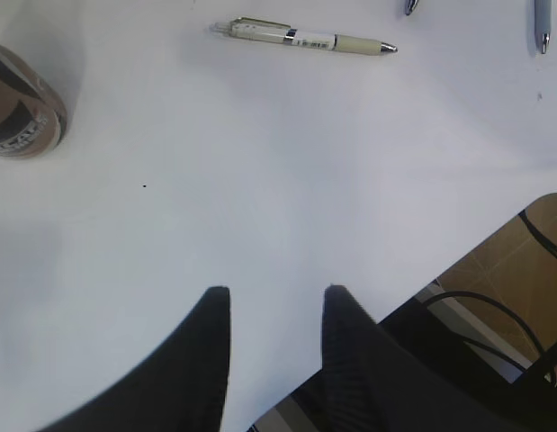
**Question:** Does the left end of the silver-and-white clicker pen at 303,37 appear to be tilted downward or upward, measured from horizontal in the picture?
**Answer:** Up.

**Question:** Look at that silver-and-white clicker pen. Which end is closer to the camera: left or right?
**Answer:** Left.

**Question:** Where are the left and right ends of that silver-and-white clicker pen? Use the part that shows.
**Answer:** 211,23 and 396,52

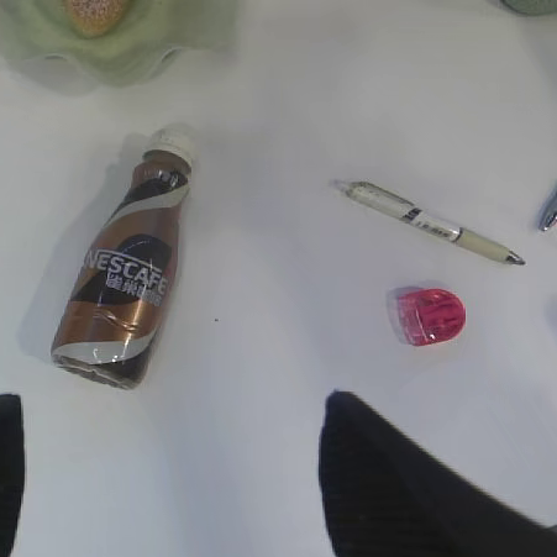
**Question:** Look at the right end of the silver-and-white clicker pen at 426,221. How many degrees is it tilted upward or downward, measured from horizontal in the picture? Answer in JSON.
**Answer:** {"direction": "down", "degrees": 24}

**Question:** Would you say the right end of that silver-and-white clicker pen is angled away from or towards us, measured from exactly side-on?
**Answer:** Away.

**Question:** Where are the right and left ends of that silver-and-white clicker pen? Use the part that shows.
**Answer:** 523,264 and 338,182

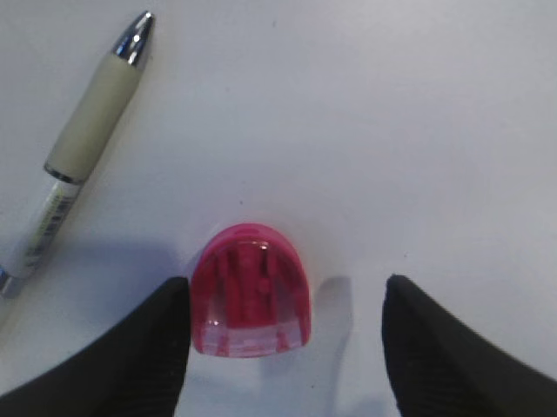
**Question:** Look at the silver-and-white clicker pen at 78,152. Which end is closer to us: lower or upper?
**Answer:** Upper.

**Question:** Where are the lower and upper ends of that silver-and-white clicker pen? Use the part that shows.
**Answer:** 1,304 and 149,12

